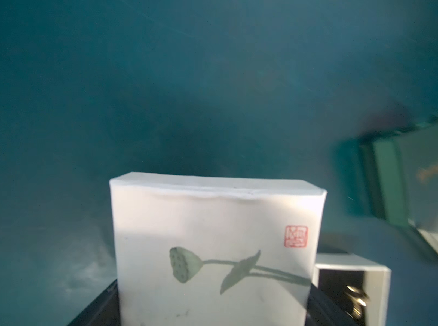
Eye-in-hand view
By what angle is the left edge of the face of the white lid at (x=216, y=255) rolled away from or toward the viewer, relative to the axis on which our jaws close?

1° away

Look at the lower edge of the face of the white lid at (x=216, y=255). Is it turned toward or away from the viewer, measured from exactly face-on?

Away

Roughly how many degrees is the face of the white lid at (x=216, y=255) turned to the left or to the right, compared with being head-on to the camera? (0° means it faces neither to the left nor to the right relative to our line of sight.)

1° right

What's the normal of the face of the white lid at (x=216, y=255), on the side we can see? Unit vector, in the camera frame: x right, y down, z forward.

x=0.04, y=0.11, z=-0.99

